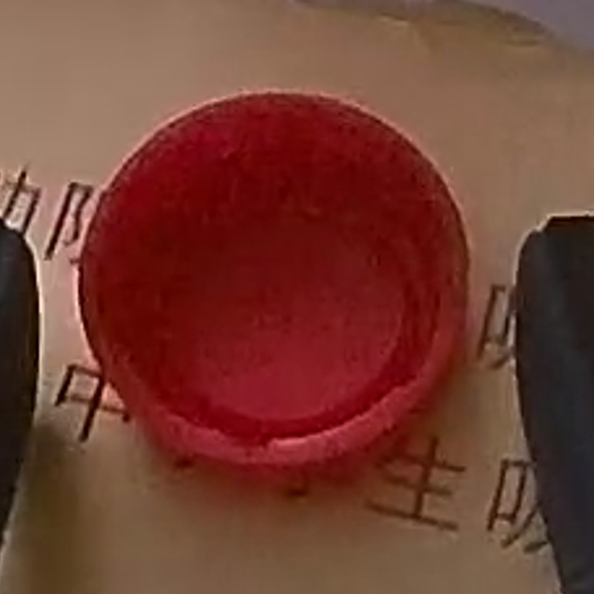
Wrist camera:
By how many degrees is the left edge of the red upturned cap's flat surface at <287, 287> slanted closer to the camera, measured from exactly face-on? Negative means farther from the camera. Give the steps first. Normal (right, down, forward): [-0.04, 0.19, -0.98]
Result: -3
